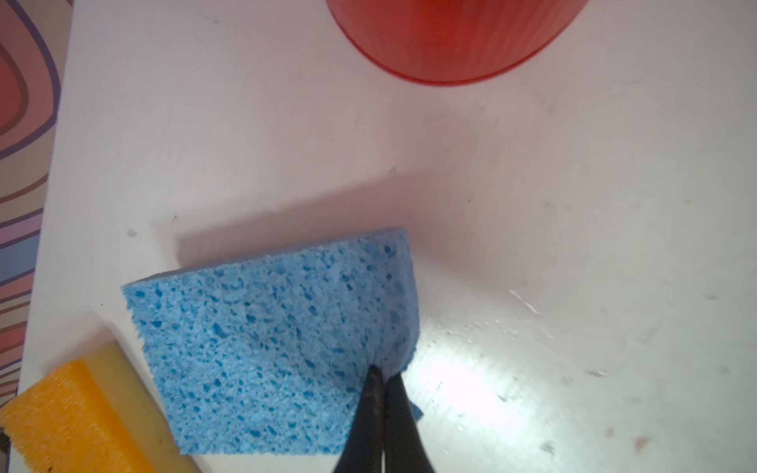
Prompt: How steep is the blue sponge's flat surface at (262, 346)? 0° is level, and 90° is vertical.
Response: 1°.

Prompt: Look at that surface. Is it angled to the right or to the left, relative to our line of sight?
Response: Left.

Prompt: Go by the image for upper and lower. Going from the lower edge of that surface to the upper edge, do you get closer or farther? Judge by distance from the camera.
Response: Closer.

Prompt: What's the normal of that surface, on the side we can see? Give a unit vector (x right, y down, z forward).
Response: [-0.18, 0.19, -0.97]

